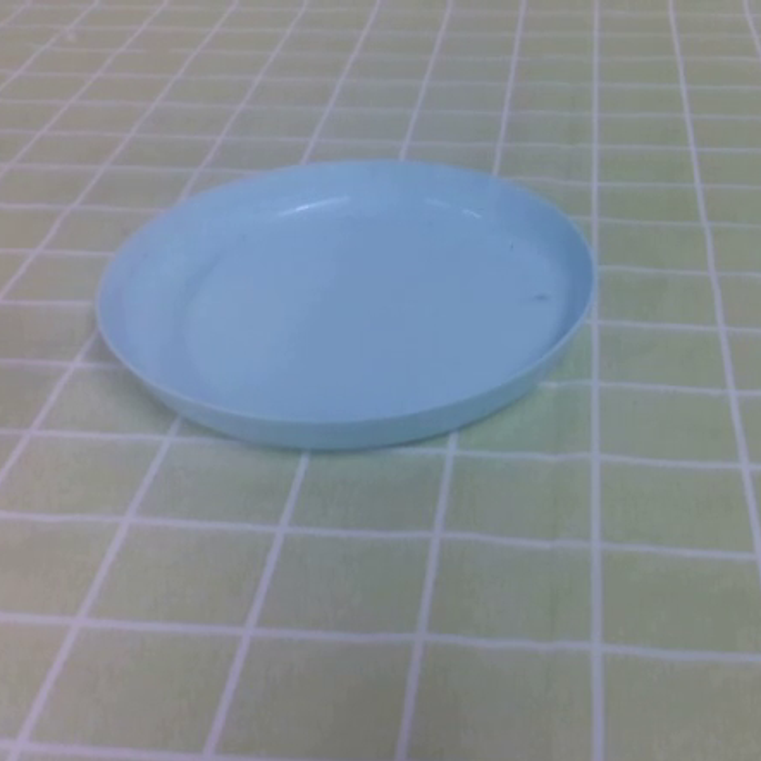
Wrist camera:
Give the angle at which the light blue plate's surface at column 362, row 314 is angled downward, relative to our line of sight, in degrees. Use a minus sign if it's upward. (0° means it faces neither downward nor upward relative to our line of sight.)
-56
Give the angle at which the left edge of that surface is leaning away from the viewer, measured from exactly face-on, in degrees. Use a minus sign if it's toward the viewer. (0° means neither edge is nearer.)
7
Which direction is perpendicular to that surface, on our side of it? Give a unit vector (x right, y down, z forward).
[-0.06, -0.79, -0.61]
